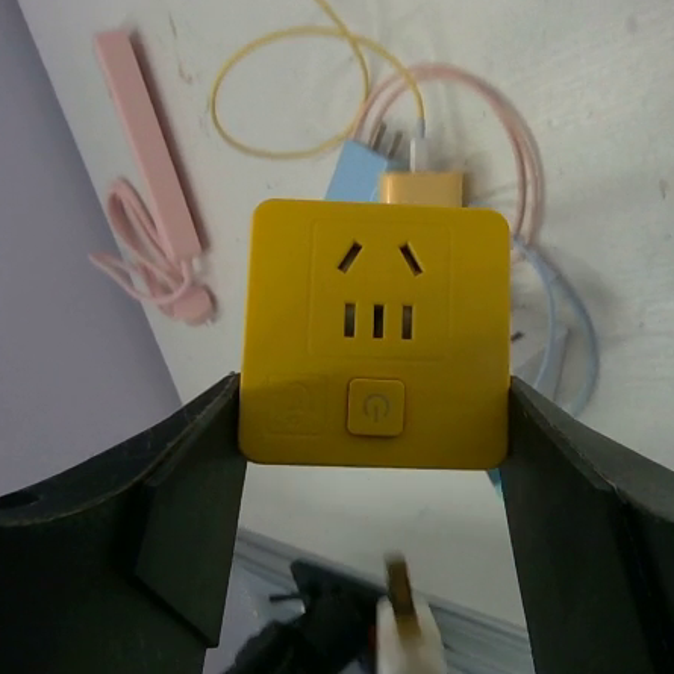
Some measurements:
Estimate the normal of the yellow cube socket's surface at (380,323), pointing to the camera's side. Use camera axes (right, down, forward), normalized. x=0.00, y=0.00, z=-1.00
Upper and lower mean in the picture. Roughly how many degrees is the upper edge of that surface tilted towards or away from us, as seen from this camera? Away from us by 1°.
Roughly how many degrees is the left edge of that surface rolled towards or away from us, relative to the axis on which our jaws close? Towards us by 4°.
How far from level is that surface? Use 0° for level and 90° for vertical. 56°.
